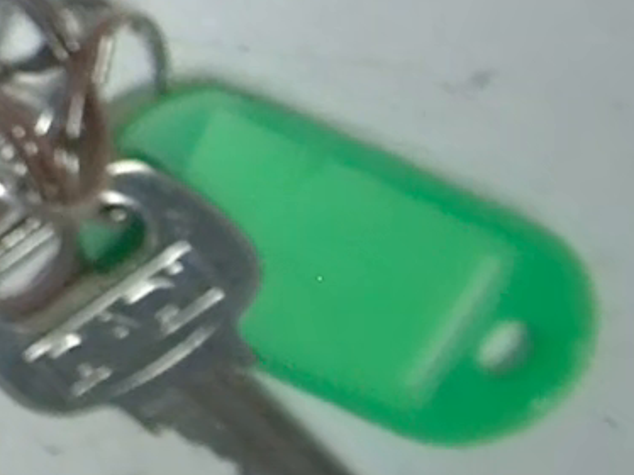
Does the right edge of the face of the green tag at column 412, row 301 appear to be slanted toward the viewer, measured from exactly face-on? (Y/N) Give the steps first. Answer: Normal (right, down, forward): [0.57, 0.40, -0.72]
Result: N
